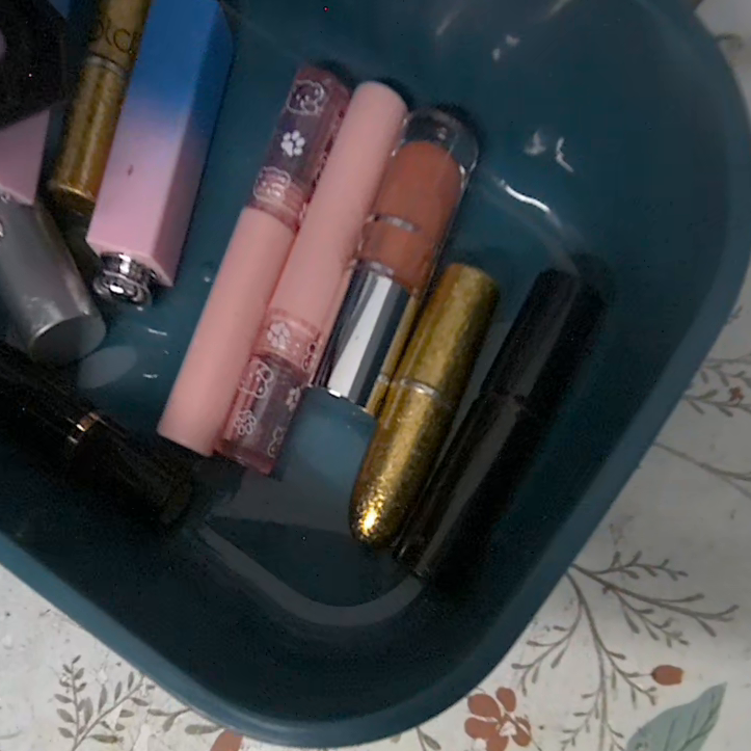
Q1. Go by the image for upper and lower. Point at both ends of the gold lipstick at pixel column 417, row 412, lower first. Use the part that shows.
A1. column 363, row 543 and column 477, row 269

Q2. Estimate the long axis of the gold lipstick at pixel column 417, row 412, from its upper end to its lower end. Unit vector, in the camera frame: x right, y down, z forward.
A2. [-0.41, 0.88, -0.23]

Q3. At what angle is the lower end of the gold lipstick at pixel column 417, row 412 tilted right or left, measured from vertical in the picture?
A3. 23 degrees left

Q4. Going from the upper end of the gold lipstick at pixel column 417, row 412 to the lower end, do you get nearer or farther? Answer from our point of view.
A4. nearer

